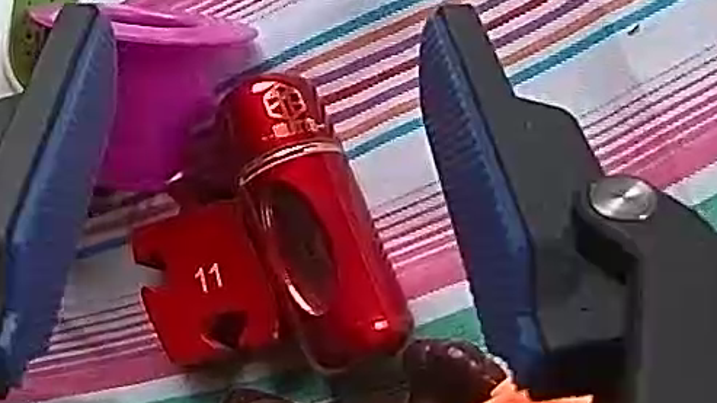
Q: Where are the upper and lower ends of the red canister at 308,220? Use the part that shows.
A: 254,75 and 365,363
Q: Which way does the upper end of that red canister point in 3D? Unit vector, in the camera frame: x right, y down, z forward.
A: [-0.36, -0.89, 0.27]
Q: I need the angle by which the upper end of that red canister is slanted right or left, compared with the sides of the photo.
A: 21 degrees left.
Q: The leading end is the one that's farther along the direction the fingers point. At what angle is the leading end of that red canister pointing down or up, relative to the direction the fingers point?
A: 30 degrees up.
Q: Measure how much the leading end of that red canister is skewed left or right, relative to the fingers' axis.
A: 21 degrees left.
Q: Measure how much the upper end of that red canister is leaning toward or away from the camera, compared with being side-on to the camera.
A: 16 degrees away.
